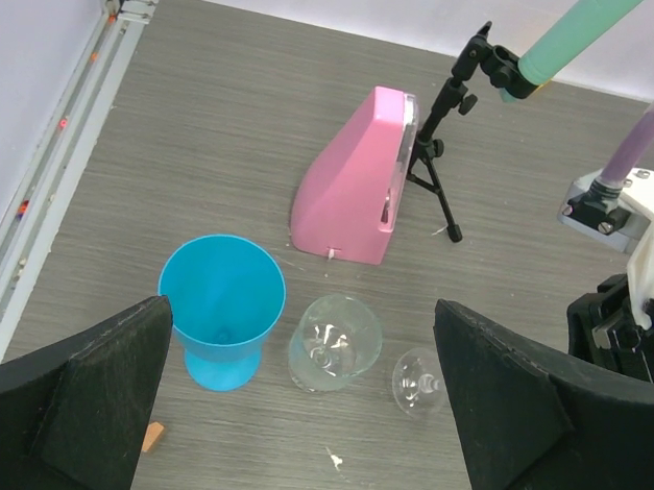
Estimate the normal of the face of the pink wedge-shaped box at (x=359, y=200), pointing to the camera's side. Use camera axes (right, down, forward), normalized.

(-0.08, 0.80, -0.60)

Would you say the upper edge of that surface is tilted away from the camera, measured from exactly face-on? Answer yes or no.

no

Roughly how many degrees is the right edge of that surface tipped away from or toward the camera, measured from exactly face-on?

2° toward

